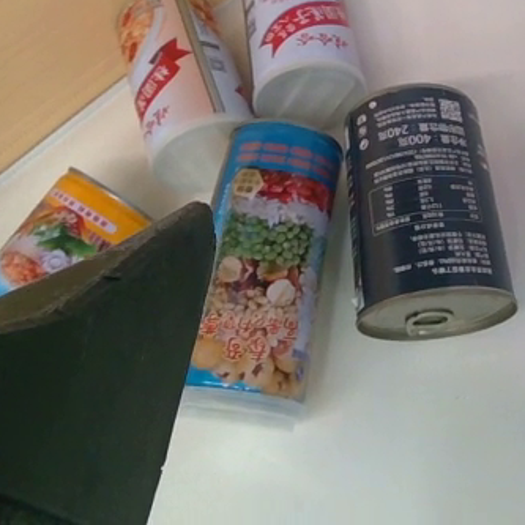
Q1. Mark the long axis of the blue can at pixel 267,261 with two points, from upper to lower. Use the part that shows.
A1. 279,121 and 254,412

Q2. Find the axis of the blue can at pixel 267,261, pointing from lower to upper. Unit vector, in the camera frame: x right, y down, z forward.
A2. [0.07, -0.95, 0.29]

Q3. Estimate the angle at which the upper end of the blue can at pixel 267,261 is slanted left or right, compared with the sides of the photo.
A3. 5° right

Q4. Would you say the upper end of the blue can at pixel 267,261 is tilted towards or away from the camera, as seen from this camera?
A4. away

